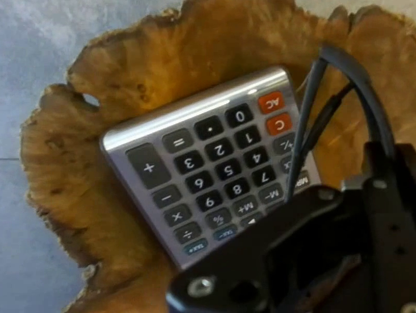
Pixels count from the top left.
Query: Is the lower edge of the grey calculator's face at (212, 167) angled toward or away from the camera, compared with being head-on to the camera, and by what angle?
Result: Away from the camera by 28°.
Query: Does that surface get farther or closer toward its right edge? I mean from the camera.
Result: Farther.
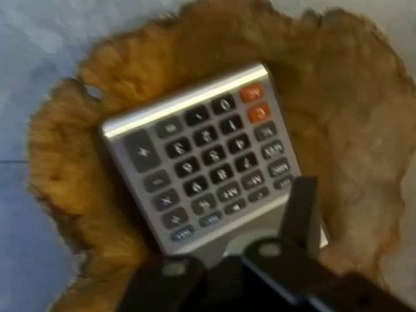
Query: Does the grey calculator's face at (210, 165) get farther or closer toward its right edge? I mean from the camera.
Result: Farther.
